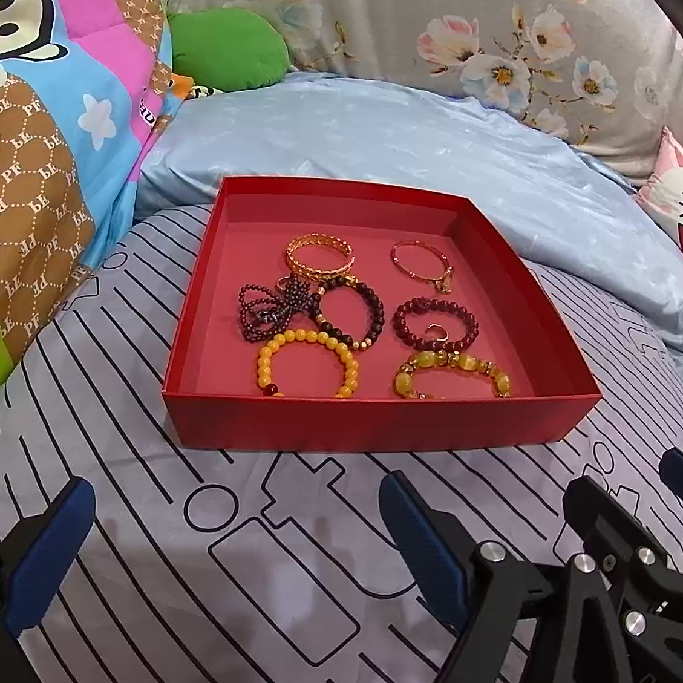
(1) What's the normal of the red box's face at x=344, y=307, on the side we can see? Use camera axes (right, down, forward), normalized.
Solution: (0.16, -0.69, -0.71)
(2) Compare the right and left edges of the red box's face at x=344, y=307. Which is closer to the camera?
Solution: Left
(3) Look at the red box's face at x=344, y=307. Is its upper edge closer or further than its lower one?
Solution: Further
